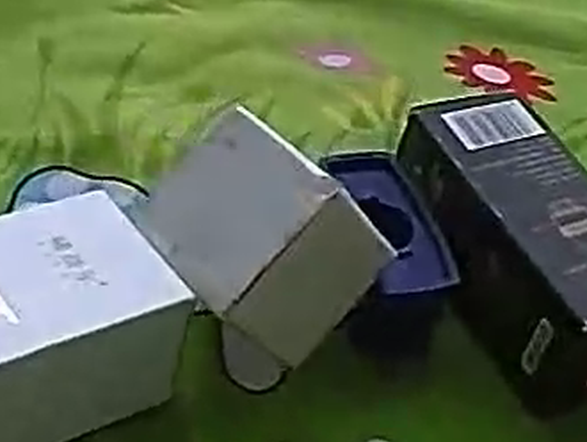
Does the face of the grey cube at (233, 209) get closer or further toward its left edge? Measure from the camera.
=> further
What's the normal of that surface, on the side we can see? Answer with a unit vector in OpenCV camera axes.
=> [-0.45, -0.47, -0.76]
